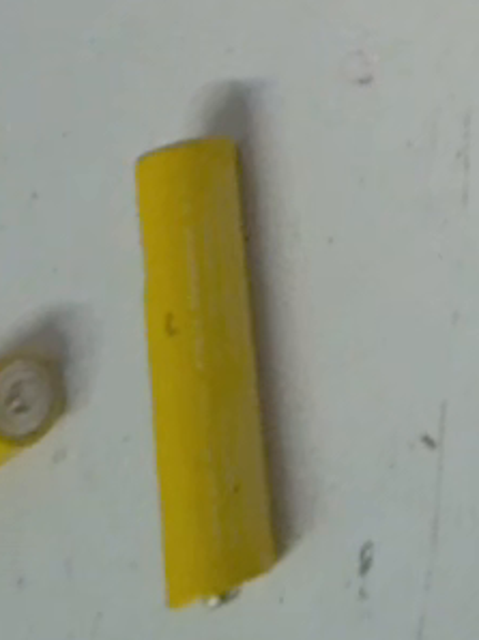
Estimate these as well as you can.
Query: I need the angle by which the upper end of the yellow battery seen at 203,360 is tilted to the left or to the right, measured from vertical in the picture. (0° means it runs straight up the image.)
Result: 4 degrees left
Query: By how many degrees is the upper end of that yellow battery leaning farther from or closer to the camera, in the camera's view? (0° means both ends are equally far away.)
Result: 0 degrees
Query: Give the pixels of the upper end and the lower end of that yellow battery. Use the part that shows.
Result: 186,143 and 222,598
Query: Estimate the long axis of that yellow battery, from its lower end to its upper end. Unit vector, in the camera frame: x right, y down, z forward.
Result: x=-0.18, y=-0.98, z=0.02
